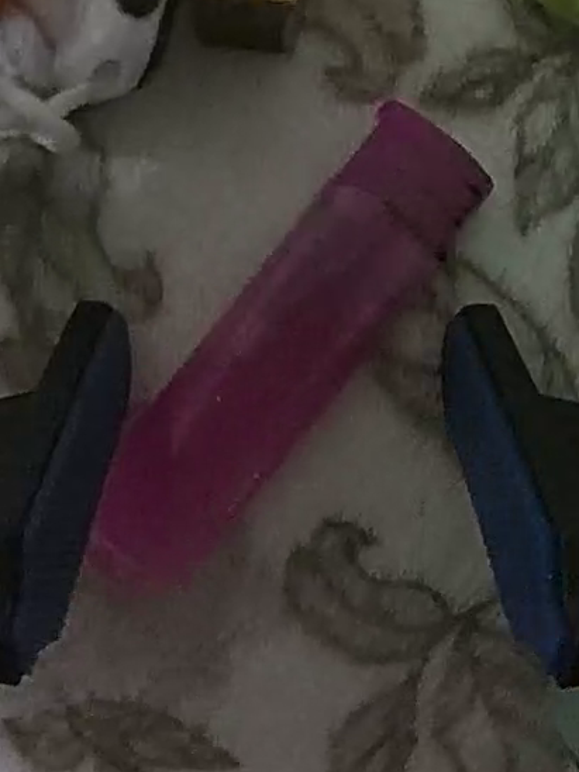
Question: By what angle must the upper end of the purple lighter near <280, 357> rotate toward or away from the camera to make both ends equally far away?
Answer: Turn it 4° away from the camera.

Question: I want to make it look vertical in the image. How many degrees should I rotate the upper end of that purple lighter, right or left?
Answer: Turn it 38° left.

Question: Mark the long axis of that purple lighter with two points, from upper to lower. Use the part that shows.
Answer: <448, 134> and <104, 571>

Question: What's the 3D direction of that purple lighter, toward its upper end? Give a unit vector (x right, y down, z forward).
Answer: (0.61, -0.79, -0.08)

